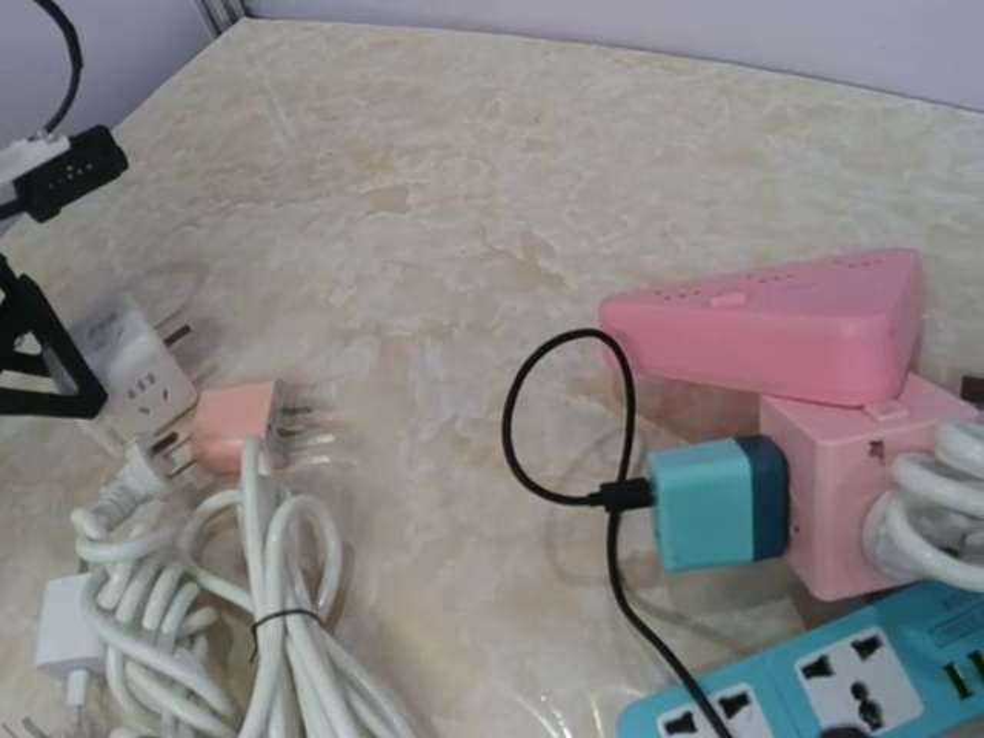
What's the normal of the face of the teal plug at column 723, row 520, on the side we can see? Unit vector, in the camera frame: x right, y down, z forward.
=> [-0.02, 0.29, -0.96]
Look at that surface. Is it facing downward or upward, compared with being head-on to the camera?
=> Down
